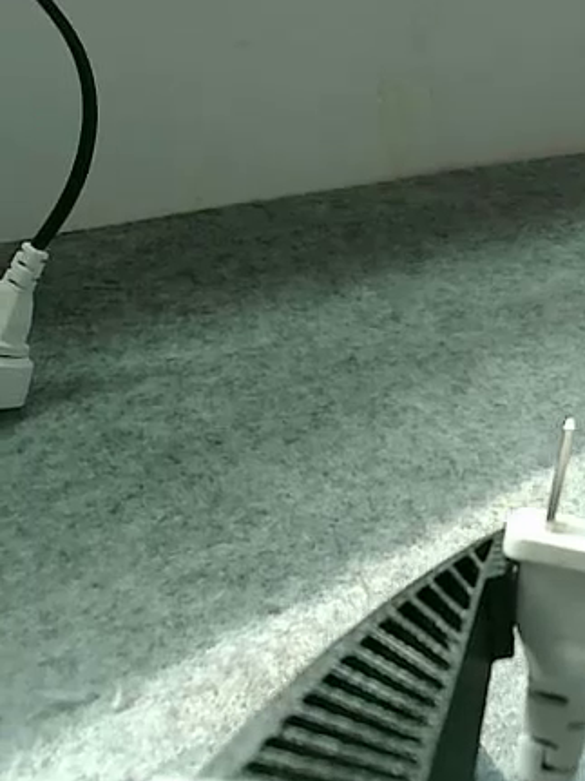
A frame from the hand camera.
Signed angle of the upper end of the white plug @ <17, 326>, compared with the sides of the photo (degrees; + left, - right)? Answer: -3
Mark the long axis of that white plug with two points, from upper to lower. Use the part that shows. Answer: <22, 242> and <12, 409>
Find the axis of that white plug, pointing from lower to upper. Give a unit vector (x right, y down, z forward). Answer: (0.07, -1.00, -0.02)
